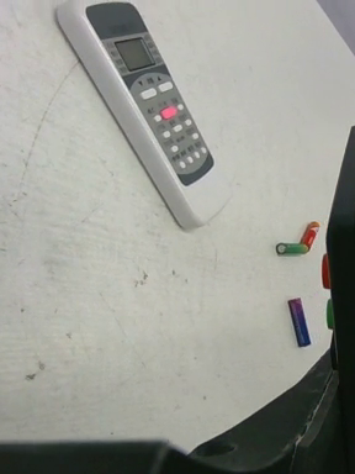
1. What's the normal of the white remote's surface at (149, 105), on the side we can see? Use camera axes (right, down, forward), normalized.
(0.74, -0.24, -0.63)
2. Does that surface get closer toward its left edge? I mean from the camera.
yes
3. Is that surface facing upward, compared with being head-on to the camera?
yes
